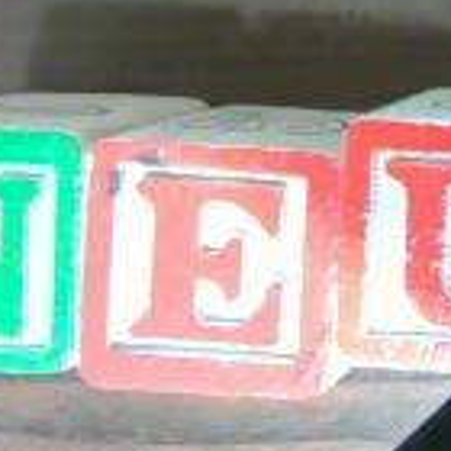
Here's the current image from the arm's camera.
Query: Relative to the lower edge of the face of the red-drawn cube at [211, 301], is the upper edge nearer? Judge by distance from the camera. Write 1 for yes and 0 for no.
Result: 1
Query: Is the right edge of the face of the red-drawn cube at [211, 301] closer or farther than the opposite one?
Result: Closer.
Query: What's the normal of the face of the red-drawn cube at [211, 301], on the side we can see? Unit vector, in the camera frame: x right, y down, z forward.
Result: (-0.45, 0.22, -0.86)
